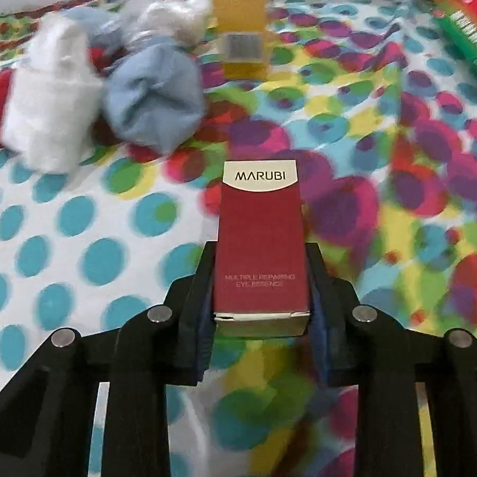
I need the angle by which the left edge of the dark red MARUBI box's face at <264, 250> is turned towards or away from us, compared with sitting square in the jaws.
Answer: Away from us by 4°.
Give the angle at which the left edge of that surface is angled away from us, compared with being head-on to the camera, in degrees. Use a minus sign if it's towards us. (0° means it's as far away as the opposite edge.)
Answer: 4
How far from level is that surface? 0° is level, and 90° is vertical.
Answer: 4°.
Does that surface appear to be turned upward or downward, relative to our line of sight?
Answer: Upward.
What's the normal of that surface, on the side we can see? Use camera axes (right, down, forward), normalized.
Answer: x=-0.13, y=-0.49, z=-0.86
